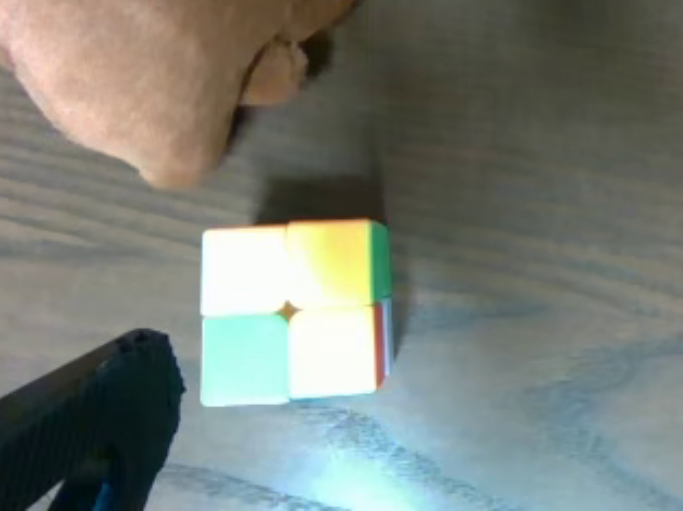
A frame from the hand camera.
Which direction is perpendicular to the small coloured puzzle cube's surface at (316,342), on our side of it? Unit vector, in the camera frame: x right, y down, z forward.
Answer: [-0.17, -0.04, -0.98]
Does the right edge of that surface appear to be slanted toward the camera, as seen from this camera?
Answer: yes
